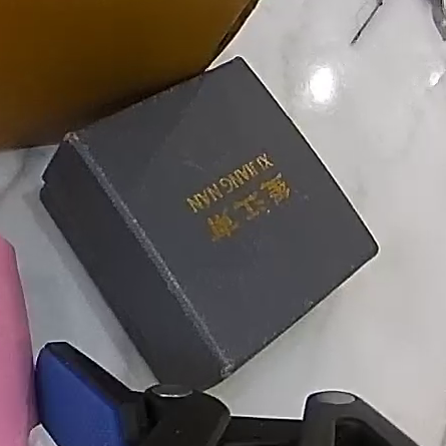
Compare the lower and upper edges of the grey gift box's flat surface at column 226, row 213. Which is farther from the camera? upper
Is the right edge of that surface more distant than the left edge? yes
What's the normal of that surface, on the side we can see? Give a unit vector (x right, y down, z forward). (0.49, -0.42, -0.76)
